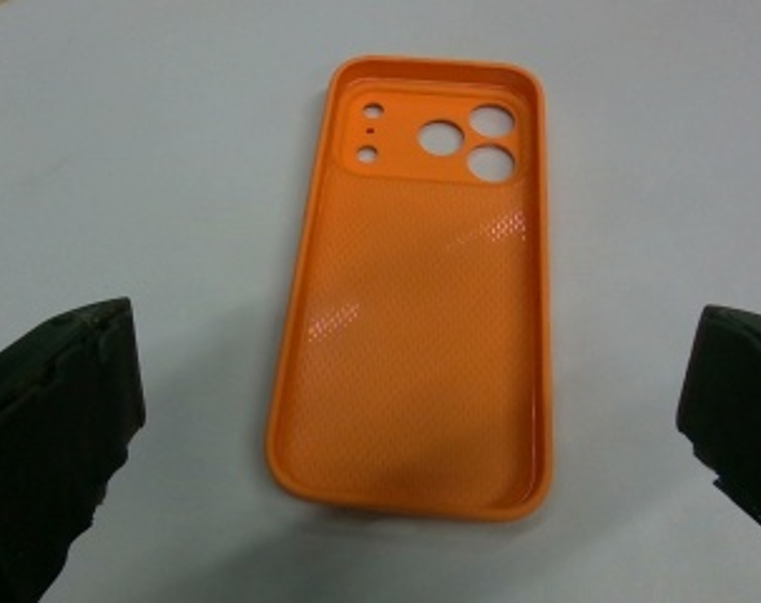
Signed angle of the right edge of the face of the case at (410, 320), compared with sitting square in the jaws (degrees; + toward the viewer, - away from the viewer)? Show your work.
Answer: Normal (right, down, forward): [0.01, -0.41, -0.91]
Line between the fingertips: [1.00, 0.00, 0.04]
Result: 1
